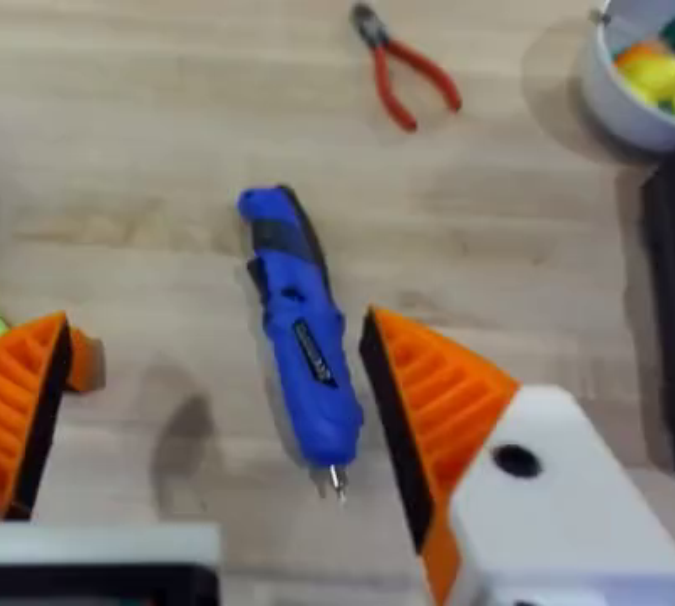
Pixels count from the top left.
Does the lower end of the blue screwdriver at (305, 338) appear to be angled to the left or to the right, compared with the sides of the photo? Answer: To the right
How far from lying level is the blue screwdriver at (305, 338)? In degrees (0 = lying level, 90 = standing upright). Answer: 2°
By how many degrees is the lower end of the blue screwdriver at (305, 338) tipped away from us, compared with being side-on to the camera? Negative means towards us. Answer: -16
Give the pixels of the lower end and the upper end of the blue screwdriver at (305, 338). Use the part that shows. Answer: (343, 500) and (269, 184)
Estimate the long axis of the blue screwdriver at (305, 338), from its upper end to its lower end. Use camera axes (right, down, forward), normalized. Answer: (0.23, 0.92, -0.31)
